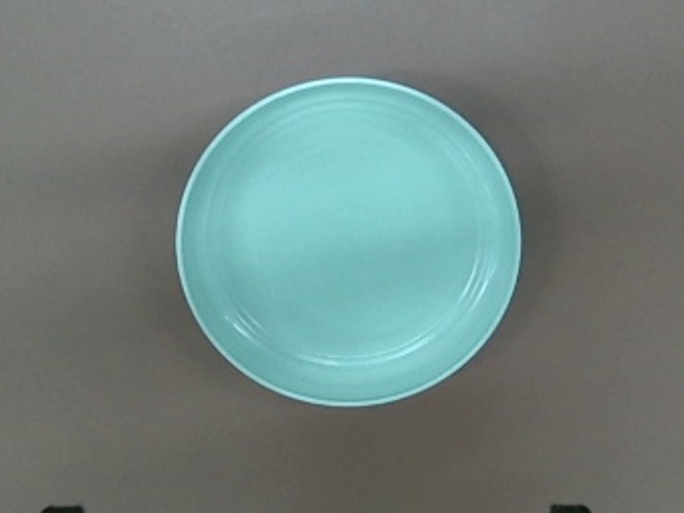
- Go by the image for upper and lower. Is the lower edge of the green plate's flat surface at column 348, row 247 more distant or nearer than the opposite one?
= more distant
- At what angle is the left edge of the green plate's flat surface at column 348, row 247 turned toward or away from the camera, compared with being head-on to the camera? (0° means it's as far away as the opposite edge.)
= 0 deg
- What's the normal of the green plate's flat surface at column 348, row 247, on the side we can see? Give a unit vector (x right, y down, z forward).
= (0.00, 0.28, -0.96)
